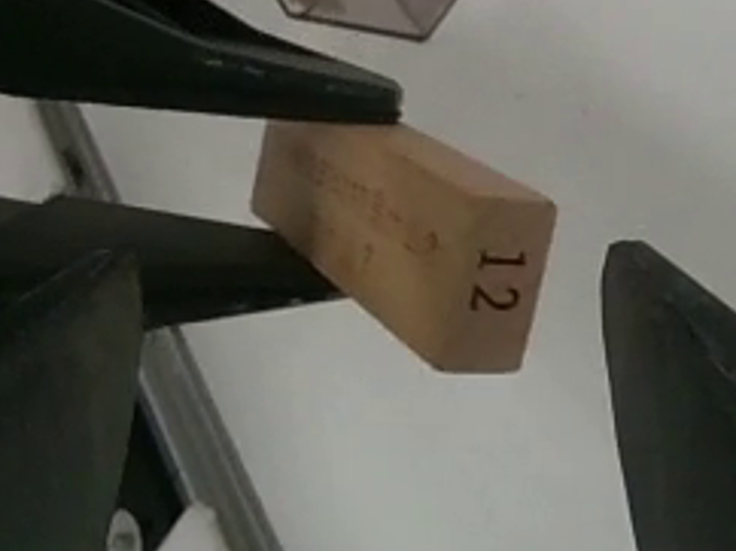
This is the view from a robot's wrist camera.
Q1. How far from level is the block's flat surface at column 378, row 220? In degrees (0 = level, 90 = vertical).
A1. 13°.

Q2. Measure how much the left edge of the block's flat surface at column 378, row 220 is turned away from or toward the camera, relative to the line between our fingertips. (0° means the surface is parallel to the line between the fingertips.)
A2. Away from the camera by 58°.

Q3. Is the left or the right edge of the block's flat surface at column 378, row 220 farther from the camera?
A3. The left edge.

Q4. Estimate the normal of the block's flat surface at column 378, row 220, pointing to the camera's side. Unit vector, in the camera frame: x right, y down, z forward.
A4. x=-0.87, y=-0.06, z=-0.48

